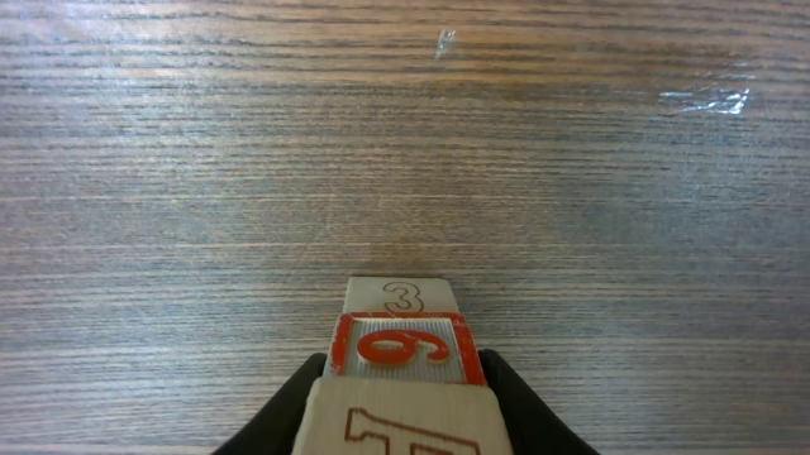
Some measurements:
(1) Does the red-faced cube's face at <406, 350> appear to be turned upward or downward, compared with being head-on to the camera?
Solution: Up.
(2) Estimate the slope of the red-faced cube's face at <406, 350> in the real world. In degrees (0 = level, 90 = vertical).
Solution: 88°.
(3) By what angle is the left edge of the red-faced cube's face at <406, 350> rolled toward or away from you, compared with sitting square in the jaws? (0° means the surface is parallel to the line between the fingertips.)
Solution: Toward by 1°.
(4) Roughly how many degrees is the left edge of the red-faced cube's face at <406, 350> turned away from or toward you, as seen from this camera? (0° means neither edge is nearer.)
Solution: Toward by 3°.
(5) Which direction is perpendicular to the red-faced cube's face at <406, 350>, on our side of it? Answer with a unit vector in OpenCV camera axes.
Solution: (0.03, -0.95, -0.30)
